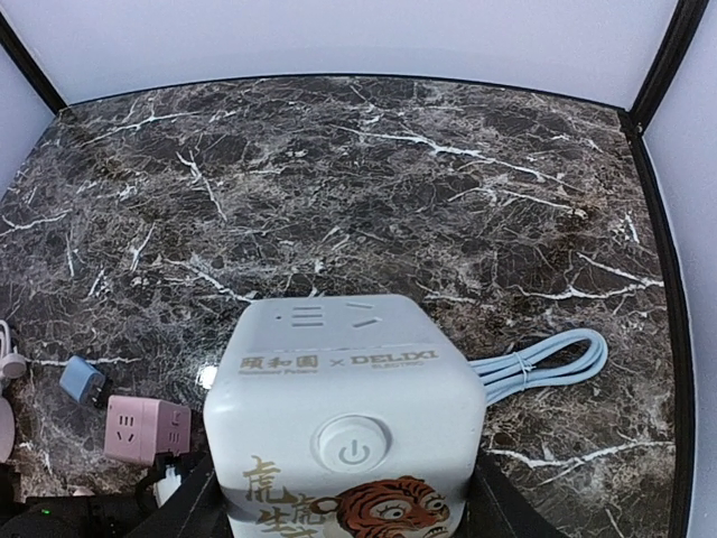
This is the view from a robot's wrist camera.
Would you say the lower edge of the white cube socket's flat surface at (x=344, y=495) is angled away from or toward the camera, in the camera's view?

away from the camera

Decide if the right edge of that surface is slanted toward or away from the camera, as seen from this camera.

away from the camera

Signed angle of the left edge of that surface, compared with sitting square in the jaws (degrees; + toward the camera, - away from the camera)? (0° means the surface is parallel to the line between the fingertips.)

7

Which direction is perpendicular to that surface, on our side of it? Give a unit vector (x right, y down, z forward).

(0.13, 0.21, -0.97)

